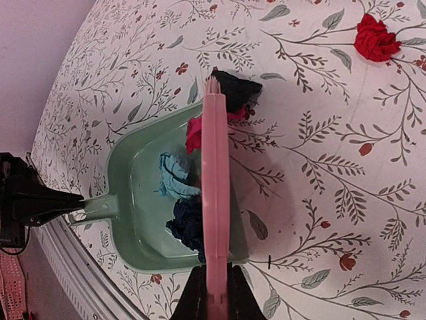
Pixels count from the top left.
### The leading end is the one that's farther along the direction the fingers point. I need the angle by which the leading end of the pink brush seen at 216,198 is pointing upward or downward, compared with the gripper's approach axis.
up by 54°

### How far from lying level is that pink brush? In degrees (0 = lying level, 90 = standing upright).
2°

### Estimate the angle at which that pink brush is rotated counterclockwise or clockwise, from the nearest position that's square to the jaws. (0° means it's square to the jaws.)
CW by 2°

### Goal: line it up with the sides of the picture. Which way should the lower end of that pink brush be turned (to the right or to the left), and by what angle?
0°

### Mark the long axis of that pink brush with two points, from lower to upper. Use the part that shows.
216,319 and 215,77

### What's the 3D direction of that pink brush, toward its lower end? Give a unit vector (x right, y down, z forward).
[0.00, 0.98, -0.18]

